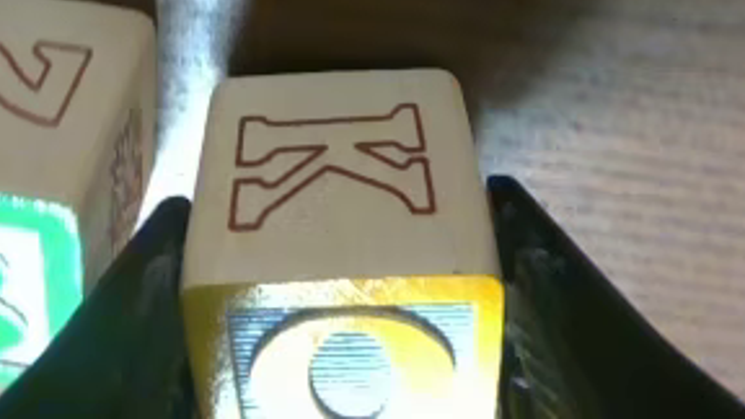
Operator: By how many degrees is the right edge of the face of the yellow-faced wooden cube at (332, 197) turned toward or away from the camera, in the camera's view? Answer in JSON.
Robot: {"direction": "toward", "degrees": 2}
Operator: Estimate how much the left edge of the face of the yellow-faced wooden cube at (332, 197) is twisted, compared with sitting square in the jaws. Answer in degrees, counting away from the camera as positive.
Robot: 2
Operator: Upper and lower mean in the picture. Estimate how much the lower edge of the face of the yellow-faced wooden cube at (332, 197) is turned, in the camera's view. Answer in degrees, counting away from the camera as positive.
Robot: -42
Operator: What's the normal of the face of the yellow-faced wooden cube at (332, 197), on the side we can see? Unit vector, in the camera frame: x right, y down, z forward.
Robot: [0.00, -0.66, -0.75]
